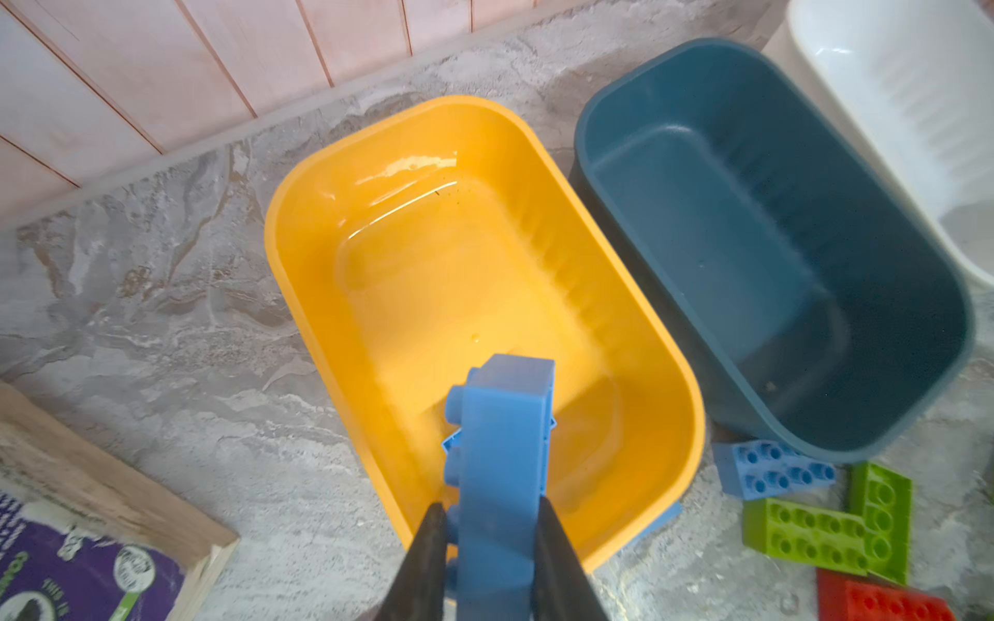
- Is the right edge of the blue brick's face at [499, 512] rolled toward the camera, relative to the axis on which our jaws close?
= yes
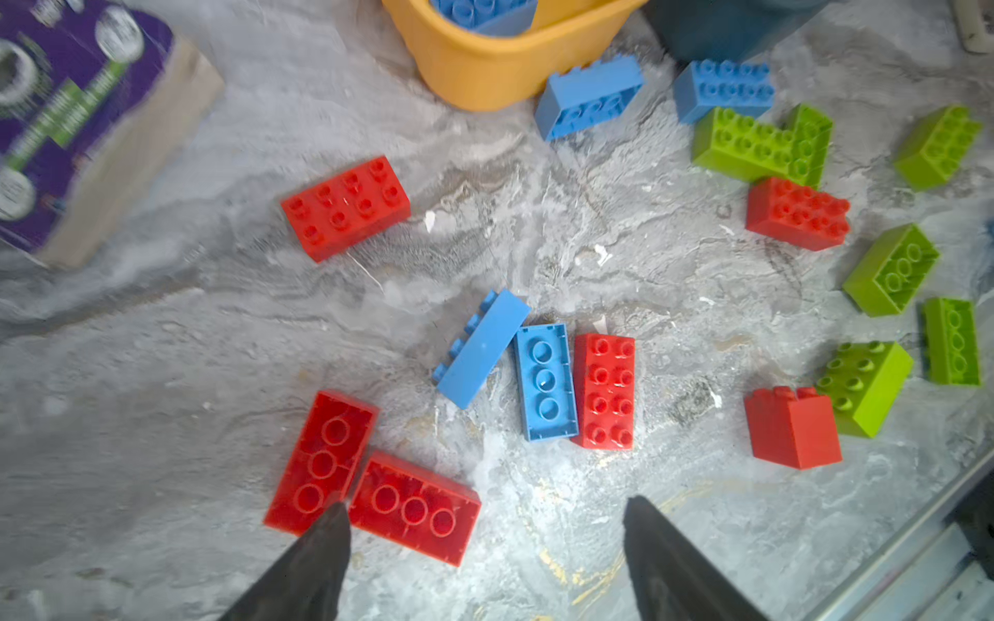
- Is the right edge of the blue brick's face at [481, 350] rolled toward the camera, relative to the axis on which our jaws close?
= no
